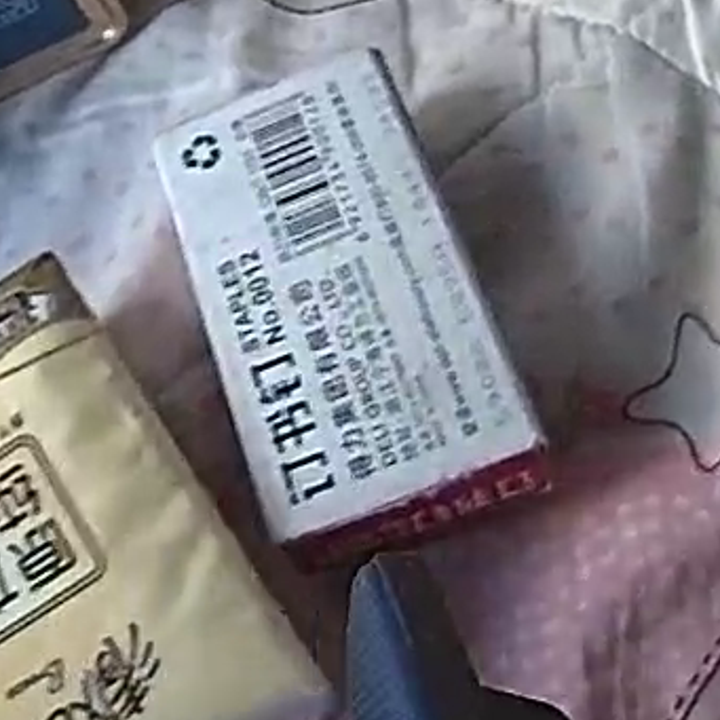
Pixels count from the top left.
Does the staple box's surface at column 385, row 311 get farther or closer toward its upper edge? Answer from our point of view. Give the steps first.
Normal (right, down, forward): x=-0.22, y=-0.37, z=-0.90
Result: Farther
